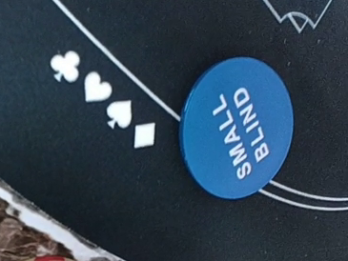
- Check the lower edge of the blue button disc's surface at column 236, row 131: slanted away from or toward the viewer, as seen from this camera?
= away from the viewer
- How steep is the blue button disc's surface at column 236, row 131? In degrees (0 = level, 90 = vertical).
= 2 degrees
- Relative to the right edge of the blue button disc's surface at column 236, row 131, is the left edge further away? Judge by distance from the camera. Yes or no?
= no
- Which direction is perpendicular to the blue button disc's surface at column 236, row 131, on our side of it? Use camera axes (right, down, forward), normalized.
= x=0.41, y=0.16, z=-0.90
